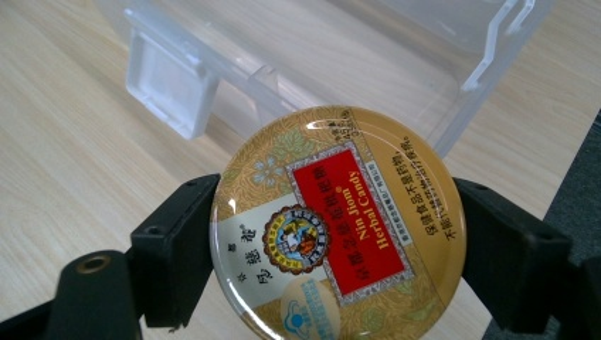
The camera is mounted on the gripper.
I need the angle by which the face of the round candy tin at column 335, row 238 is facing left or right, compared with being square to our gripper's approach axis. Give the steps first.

Normal (right, down, forward): [-0.03, -0.23, -0.97]
Fingers: [-0.01, -0.31, 0.95]
Result: left by 2°

